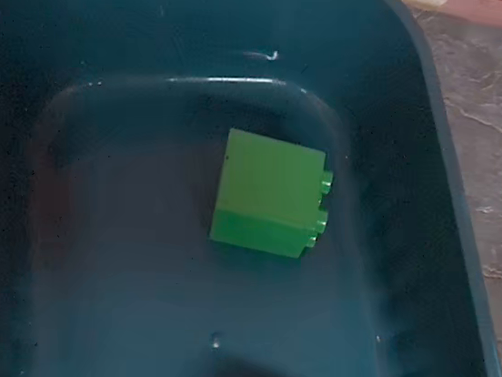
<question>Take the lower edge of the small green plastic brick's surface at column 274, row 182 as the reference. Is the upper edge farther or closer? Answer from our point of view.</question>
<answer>Farther.</answer>
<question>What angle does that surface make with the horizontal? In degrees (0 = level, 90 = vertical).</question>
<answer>3 degrees.</answer>
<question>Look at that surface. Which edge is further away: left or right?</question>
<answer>Right.</answer>
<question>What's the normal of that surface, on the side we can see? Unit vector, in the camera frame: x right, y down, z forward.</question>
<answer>x=0.14, y=-0.38, z=-0.91</answer>
